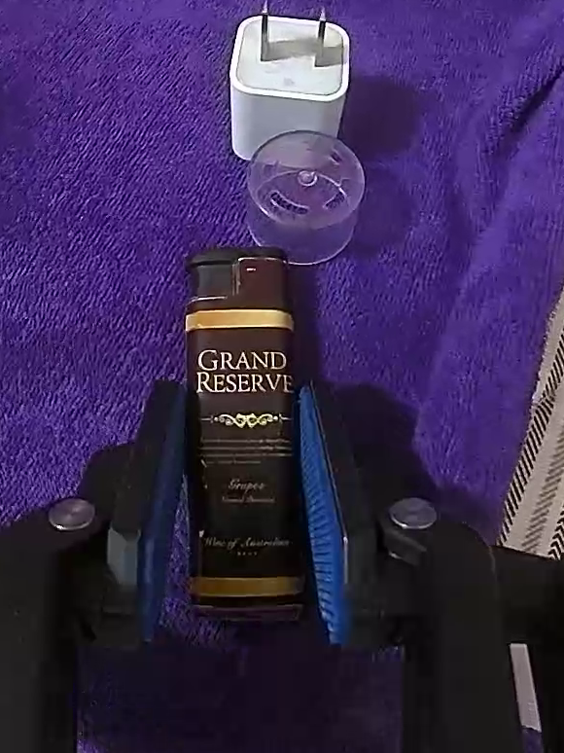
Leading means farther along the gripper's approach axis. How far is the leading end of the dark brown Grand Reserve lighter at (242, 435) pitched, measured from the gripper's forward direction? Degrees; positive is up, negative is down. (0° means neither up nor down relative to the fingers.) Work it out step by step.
Ends: upper (235, 249); lower (249, 620)
Axis, lower to upper (right, down, forward): (-0.06, -0.97, 0.22)
Fingers: (-0.06, -0.45, 0.89)
Result: 50
